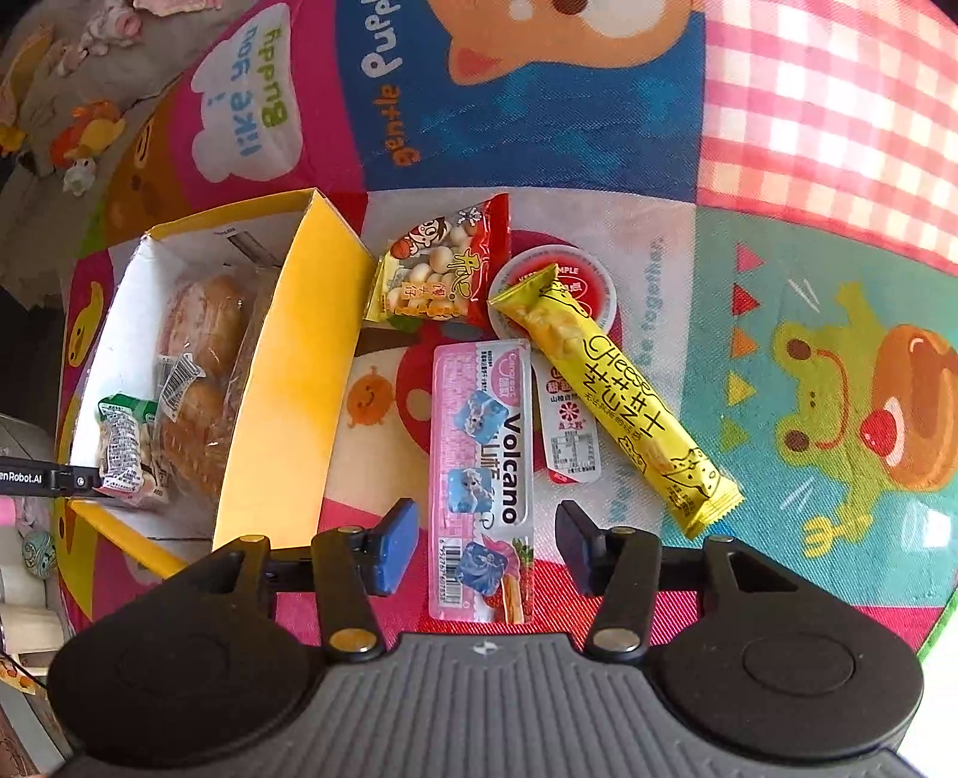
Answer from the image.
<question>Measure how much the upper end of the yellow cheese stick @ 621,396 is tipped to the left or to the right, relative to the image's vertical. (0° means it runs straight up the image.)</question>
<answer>40 deg left</answer>
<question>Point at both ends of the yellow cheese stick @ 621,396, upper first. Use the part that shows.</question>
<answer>514,275 and 718,522</answer>
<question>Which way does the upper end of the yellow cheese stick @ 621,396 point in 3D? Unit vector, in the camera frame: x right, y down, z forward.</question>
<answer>(-0.63, -0.76, 0.18)</answer>
